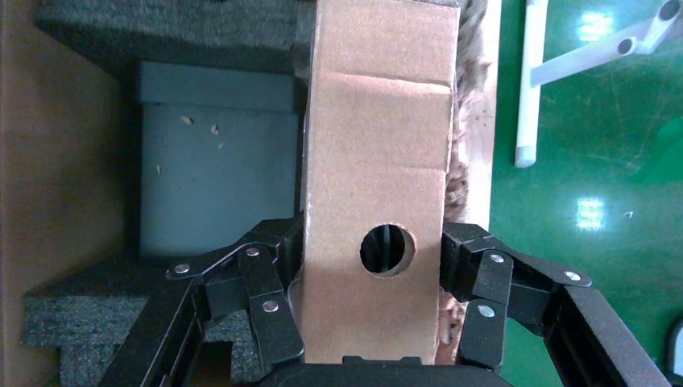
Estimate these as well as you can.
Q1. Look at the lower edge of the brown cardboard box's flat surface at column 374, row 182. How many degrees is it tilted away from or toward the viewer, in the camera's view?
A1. Away from the viewer by 1°

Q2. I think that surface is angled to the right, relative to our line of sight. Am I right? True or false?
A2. True

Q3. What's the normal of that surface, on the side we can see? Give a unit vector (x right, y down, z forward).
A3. [0.10, 0.04, -0.99]

